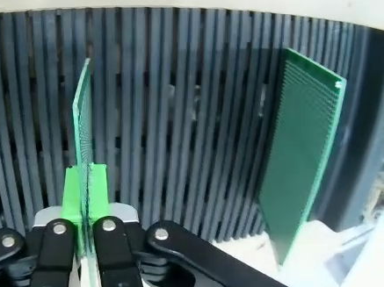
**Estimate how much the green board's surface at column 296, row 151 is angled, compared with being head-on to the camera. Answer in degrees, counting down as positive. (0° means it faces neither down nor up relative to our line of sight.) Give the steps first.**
Normal (right, down, forward): [-0.99, -0.05, -0.13]
Result: -4

